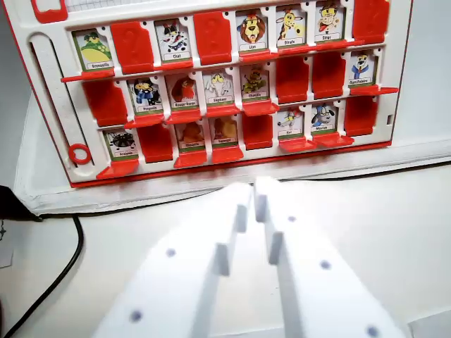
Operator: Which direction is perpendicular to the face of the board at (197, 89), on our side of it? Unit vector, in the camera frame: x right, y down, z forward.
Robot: [0.07, 0.44, -0.90]
